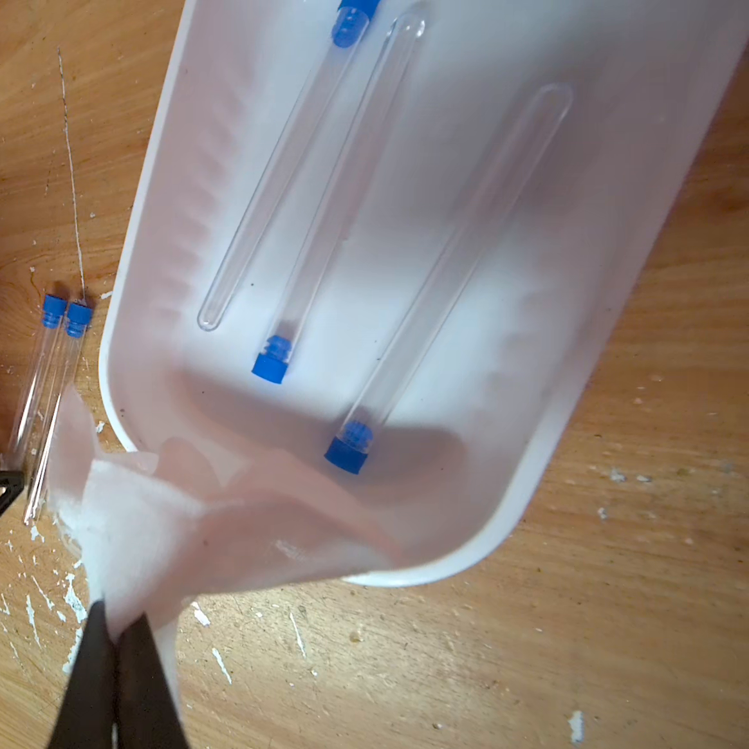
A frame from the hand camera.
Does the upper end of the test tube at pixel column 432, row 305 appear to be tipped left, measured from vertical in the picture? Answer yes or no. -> no
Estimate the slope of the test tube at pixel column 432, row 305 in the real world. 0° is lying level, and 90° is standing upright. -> 1 deg
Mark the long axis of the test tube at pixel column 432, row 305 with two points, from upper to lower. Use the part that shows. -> column 559, row 83 and column 338, row 467
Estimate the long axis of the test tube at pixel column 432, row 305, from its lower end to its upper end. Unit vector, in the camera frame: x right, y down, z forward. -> x=0.46, y=-0.89, z=-0.03
